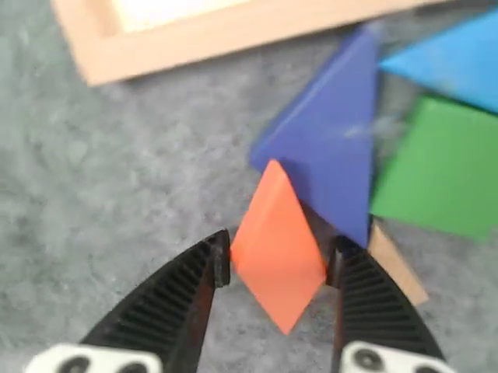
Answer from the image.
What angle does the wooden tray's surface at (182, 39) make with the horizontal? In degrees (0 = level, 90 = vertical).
1°

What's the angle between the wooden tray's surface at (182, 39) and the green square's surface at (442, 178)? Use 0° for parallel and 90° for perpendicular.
2°

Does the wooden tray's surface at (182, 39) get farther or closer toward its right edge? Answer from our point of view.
closer

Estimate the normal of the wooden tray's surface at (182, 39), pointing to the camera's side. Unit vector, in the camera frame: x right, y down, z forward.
x=-0.09, y=0.48, z=-0.87

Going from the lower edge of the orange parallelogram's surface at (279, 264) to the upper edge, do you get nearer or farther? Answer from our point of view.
nearer

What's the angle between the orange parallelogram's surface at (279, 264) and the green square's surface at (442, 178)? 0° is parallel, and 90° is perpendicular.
12°

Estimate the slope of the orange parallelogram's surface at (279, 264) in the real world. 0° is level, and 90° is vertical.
9°

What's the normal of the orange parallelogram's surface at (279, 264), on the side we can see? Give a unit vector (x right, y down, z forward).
x=0.06, y=0.42, z=-0.91

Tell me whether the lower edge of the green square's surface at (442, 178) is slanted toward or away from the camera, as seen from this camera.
away from the camera

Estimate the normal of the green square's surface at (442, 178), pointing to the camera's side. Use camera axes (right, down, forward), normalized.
x=-0.13, y=0.48, z=-0.87

